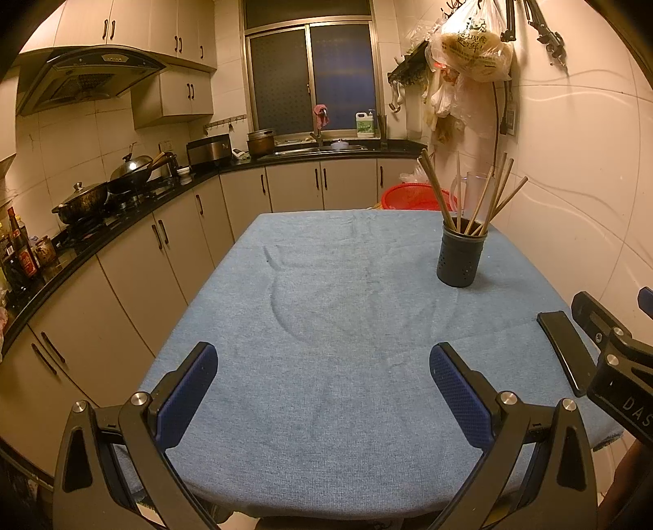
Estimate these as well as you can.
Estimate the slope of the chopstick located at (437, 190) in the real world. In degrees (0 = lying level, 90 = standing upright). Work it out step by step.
Ends: upper (420, 150); lower (452, 232)
Axis, lower to upper (right, down, forward): (-0.51, -0.74, -0.43)
Up: (-0.06, -0.85, -0.52)
Result: 63°

